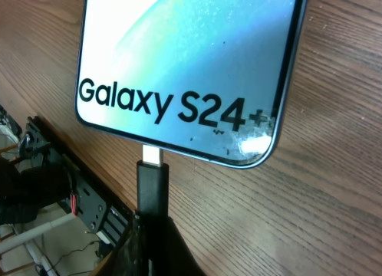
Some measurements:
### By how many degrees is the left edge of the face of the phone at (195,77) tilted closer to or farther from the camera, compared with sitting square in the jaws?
29° farther

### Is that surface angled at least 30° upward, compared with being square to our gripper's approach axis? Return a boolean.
false

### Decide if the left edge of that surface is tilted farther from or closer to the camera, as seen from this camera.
farther

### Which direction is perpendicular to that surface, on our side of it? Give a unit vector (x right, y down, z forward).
x=-0.38, y=0.08, z=-0.92

